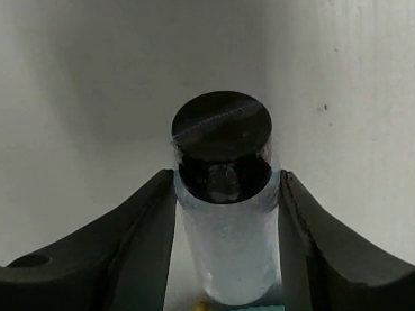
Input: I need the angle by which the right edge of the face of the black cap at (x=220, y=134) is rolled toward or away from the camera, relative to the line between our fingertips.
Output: toward by 2 deg
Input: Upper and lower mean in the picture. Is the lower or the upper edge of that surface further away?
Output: upper
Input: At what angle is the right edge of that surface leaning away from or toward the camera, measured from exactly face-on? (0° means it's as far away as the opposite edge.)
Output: toward by 6 deg
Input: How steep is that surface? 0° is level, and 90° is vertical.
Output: 71 deg
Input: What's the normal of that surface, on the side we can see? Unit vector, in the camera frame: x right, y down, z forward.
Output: x=-0.11, y=-0.54, z=-0.84
